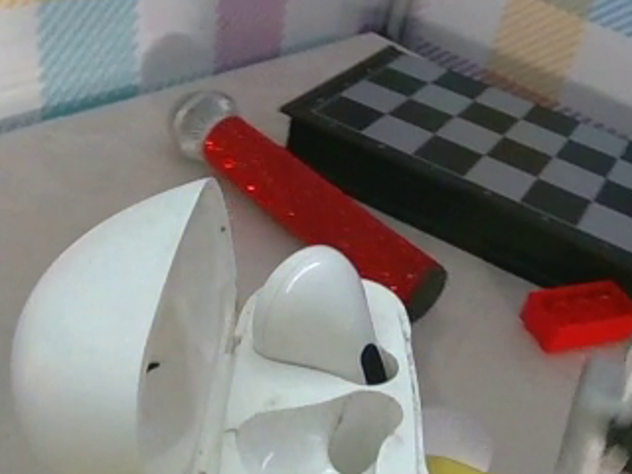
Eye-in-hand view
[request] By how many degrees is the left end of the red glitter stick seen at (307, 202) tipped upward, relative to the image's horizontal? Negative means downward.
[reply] 36
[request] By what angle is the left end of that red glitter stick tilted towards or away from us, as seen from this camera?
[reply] 33° away from us
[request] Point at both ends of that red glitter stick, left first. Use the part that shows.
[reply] (176, 107) and (438, 297)
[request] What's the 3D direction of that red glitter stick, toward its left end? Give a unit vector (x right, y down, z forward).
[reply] x=-0.69, y=-0.52, z=0.50
